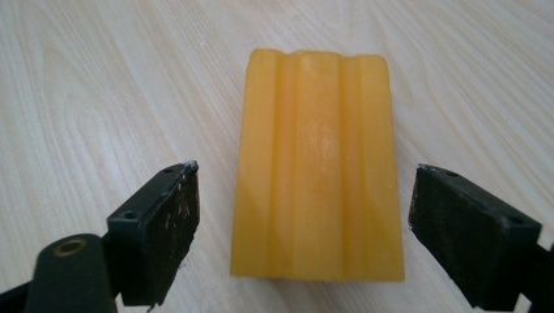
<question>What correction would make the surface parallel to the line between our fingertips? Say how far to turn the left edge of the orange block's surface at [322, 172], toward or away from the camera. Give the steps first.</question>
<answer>Normal (right, down, forward): x=0.01, y=-0.26, z=-0.97
Line between the fingertips: x=1.00, y=0.01, z=0.01
Result: 0°</answer>
